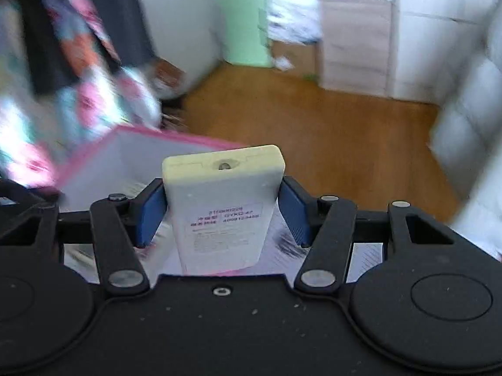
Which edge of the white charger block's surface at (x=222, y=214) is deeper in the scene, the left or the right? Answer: right
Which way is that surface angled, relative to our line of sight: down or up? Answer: down
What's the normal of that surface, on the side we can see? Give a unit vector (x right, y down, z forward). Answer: (0.23, 0.70, -0.67)
